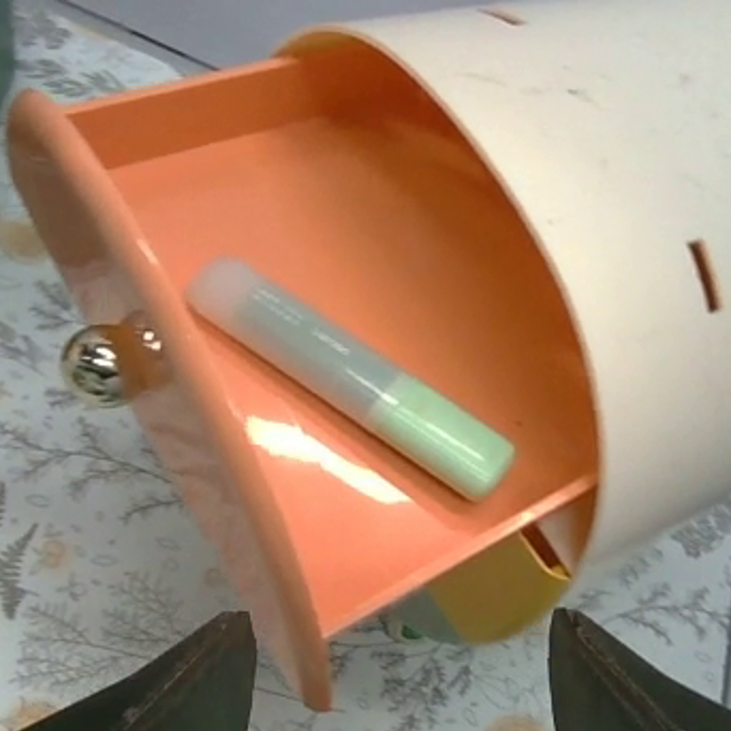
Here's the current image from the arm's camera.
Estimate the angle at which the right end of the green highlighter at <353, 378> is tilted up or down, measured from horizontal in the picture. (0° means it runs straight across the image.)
33 degrees down
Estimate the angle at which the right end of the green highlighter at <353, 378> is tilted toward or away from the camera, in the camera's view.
12 degrees toward
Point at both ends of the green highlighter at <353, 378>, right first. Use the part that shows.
<503, 477> and <195, 274>
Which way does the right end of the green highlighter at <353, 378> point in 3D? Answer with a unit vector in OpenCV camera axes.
(0.82, 0.53, -0.20)
